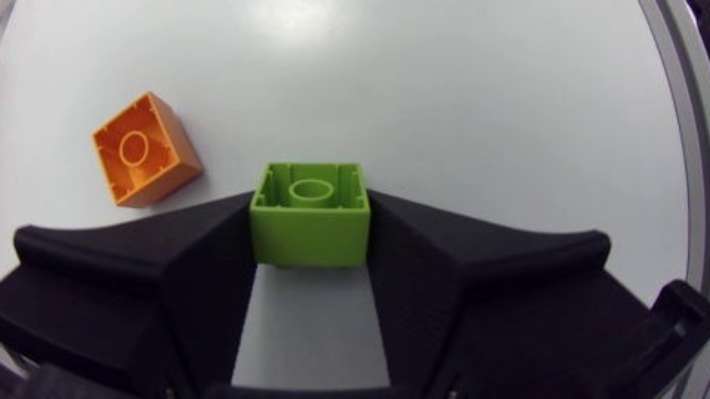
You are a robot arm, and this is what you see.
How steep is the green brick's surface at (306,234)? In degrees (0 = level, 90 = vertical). 31°
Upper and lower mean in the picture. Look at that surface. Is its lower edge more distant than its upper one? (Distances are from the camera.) yes
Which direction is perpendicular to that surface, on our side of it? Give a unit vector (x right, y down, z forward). (0.08, 0.46, -0.88)
